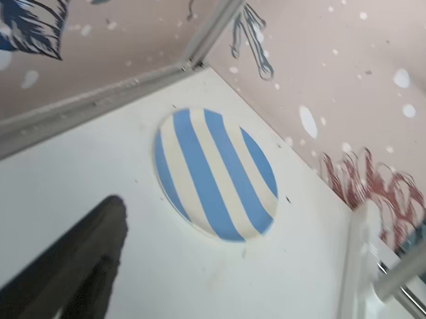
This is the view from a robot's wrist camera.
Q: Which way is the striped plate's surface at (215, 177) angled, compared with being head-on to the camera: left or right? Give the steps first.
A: Normal (right, down, forward): x=0.50, y=-0.57, z=-0.66
Result: right
